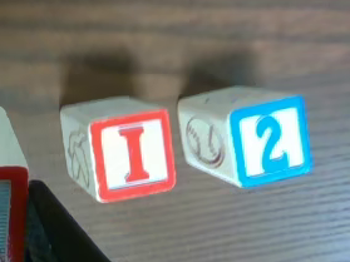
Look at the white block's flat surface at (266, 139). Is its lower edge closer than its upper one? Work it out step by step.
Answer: Normal (right, down, forward): [0.55, 0.16, -0.82]
Result: no
